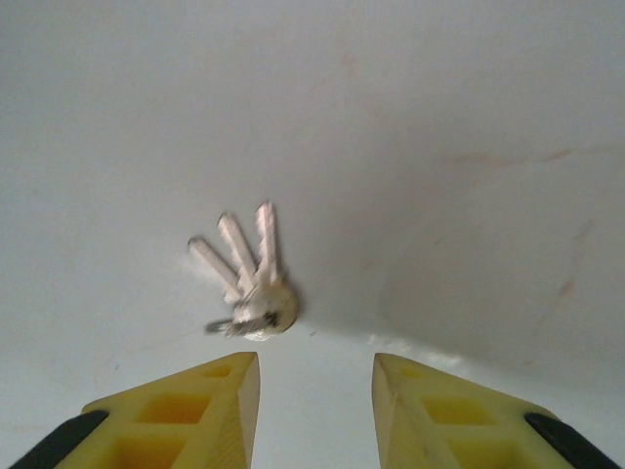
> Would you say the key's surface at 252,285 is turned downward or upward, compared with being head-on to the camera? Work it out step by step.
Normal (right, down, forward): [-0.26, 0.22, -0.94]
Result: Down
